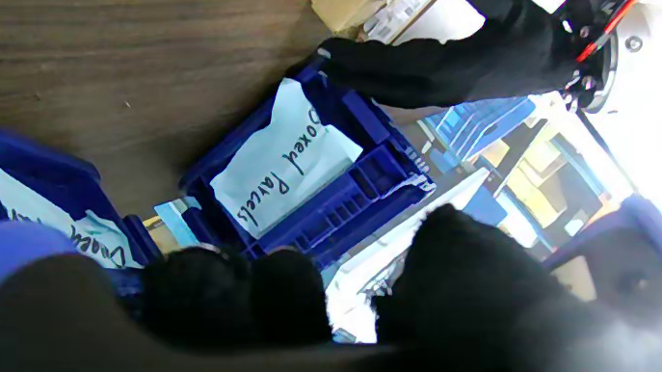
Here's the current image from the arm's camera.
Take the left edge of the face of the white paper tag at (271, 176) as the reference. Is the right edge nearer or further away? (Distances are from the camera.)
Nearer.
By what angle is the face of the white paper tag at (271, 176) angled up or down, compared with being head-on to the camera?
10 degrees down.
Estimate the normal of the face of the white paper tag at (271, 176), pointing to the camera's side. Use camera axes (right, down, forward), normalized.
[-0.25, 0.18, -0.95]
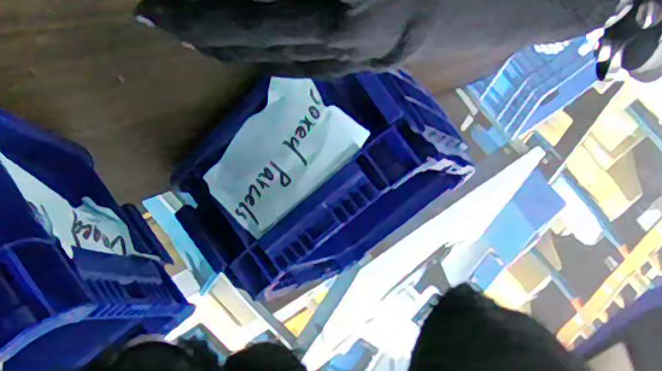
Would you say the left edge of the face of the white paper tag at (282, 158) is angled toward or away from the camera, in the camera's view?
Away.
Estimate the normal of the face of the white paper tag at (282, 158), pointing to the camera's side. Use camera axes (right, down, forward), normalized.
[-0.29, 0.18, -0.94]
